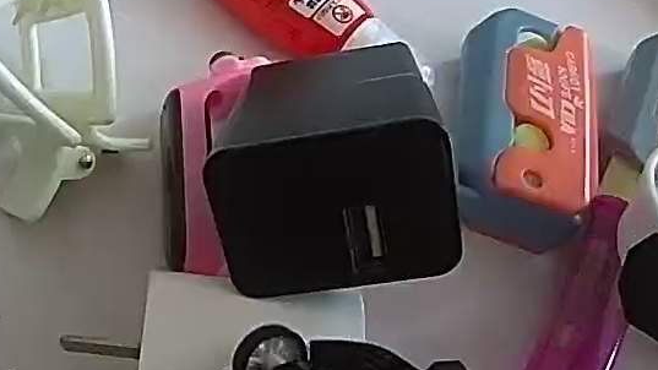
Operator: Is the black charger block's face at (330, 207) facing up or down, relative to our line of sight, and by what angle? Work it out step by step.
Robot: Normal (right, down, forward): x=0.00, y=0.47, z=-0.88
Result: 30 degrees down.
